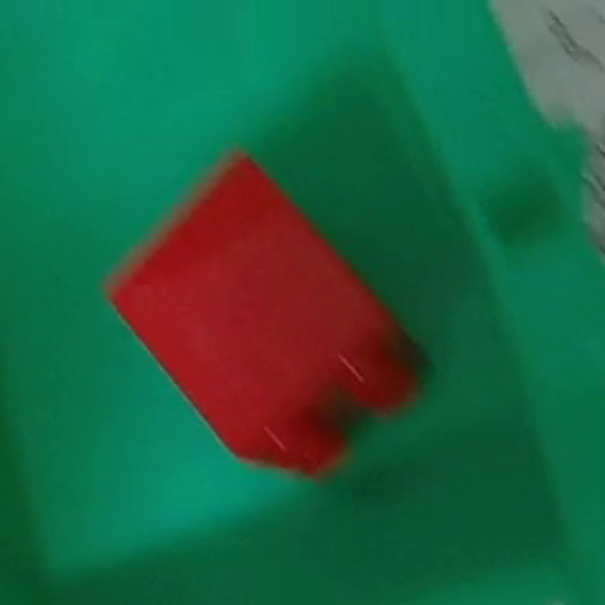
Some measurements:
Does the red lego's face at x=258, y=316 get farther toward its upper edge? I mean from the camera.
Yes.

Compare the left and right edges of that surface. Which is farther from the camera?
The left edge.

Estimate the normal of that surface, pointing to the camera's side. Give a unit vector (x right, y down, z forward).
x=-0.28, y=-0.22, z=-0.93

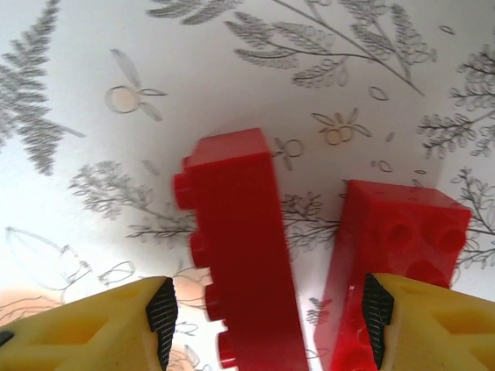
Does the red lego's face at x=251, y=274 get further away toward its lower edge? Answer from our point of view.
Yes.

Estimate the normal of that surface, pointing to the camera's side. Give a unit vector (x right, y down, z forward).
x=-0.03, y=0.38, z=-0.92

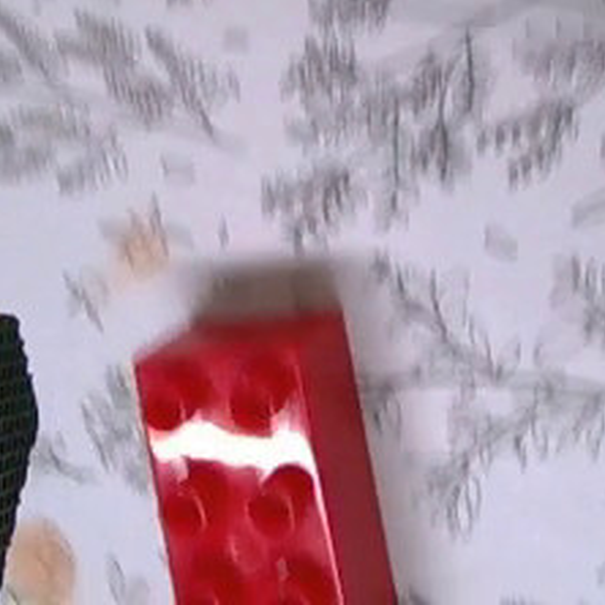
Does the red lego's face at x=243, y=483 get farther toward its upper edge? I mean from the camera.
No.

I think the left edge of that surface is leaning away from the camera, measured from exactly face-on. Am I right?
Yes.

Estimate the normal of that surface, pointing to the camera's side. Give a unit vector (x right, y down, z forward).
x=-0.35, y=0.24, z=-0.91

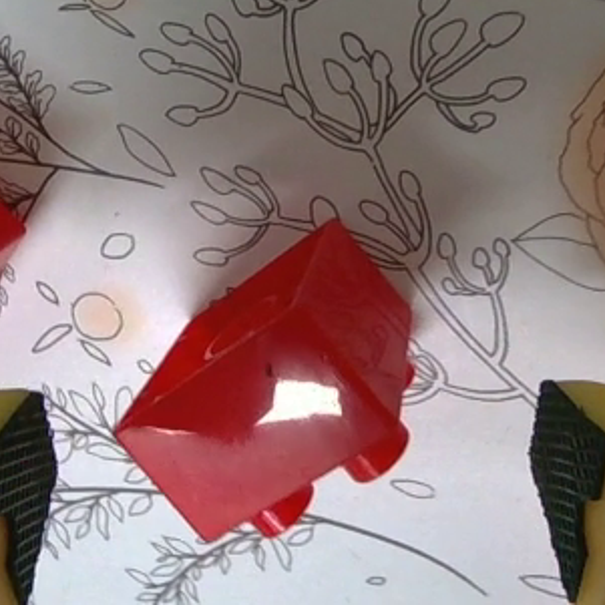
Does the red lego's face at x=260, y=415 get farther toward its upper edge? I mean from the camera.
No.

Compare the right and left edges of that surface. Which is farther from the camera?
The left edge.

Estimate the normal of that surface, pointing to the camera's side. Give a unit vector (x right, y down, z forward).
x=-0.17, y=0.39, z=-0.91

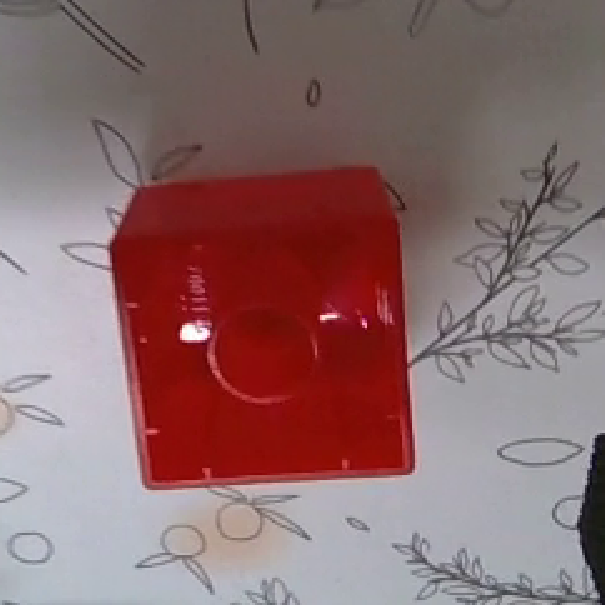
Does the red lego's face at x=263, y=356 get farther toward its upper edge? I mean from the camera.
No.

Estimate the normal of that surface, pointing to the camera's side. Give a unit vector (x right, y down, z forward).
x=0.02, y=0.39, z=-0.92

